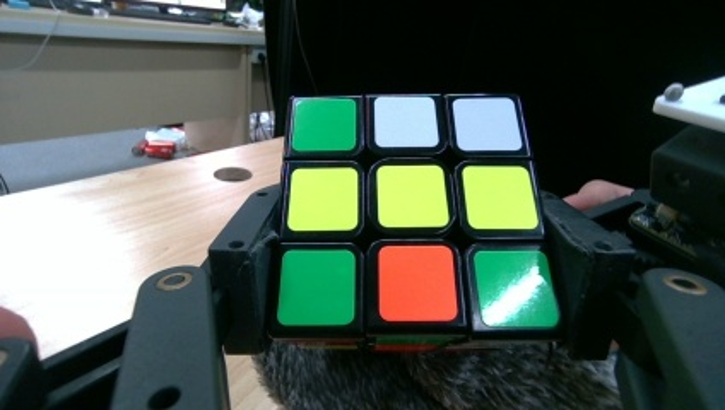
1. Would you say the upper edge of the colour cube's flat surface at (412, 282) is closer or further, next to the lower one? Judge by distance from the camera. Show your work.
Normal (right, down, forward): (-0.05, -0.38, -0.92)
Result: Further.
